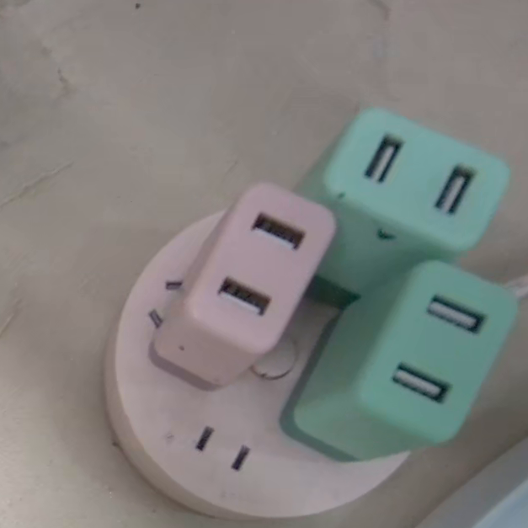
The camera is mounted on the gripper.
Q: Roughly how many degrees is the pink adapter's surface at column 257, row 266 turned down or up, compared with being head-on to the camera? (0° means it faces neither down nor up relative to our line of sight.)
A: 22° up.
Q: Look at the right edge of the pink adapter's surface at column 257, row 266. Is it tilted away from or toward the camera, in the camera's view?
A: Away from the camera.
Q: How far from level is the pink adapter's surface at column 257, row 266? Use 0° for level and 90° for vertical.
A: 1°.
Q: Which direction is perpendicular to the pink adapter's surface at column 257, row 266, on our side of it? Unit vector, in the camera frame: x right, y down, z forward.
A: x=0.33, y=-0.36, z=-0.87
